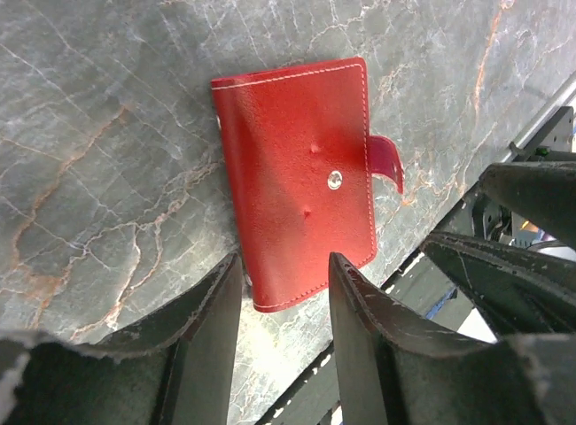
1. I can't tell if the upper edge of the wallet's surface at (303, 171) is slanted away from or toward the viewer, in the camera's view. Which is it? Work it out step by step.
Normal (right, down, forward): [0.55, 0.23, -0.80]
Result: Toward.
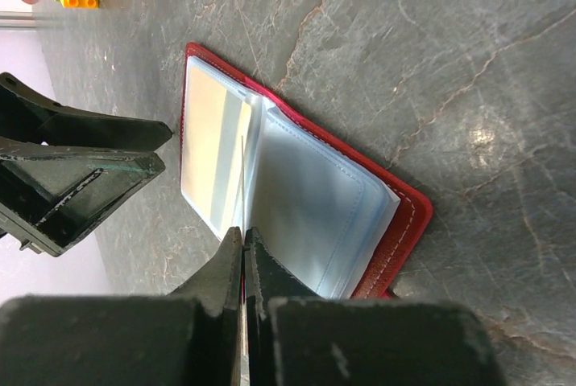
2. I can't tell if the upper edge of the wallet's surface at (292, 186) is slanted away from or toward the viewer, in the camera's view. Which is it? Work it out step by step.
Normal (right, down, forward): [-0.74, 0.21, -0.64]
Result: Toward.
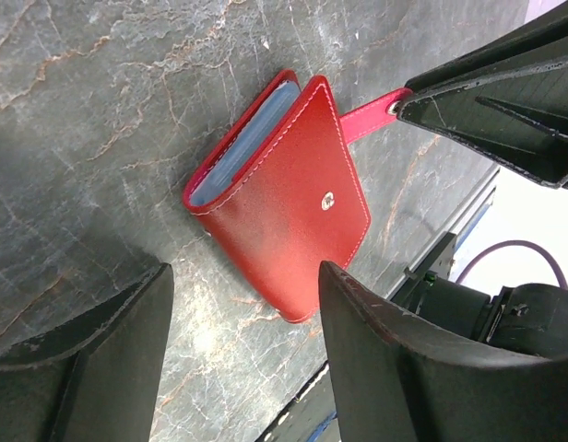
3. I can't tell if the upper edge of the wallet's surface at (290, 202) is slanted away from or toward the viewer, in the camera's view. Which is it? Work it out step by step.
Normal (right, down, forward): [0.72, 0.36, -0.60]
Result: Toward.
